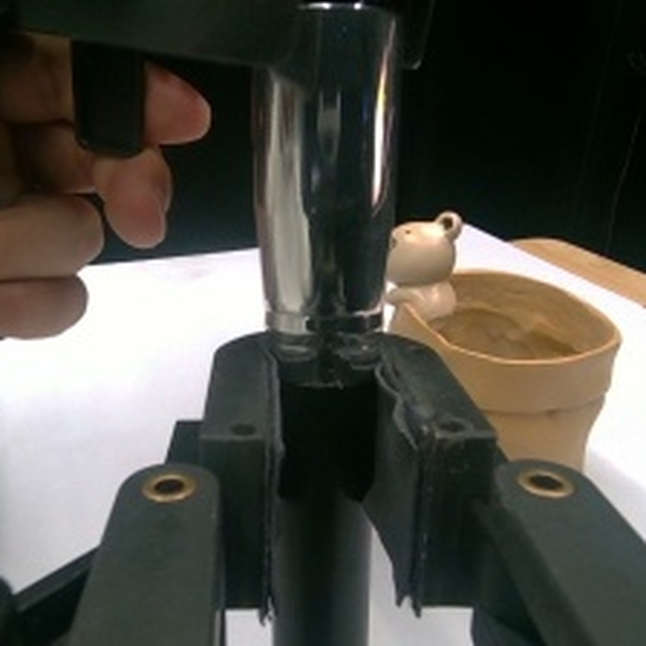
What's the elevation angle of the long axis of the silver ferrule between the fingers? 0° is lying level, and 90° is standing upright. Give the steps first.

Ends: upper column 334, row 4; lower column 321, row 366
Axis, lower to upper (right, down, forward): x=0.04, y=-0.99, z=-0.12
Up: x=0.05, y=-0.90, z=-0.43
Result: 72 degrees.

